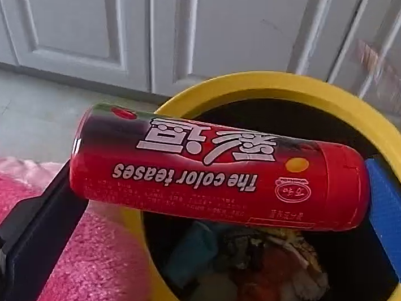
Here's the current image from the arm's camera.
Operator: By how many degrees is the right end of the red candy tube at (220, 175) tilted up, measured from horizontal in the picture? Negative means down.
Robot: -9
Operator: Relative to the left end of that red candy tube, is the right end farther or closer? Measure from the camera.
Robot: farther
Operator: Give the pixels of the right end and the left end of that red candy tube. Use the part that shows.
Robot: (369, 192) and (73, 145)
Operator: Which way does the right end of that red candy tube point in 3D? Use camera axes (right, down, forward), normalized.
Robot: [0.98, 0.18, 0.11]
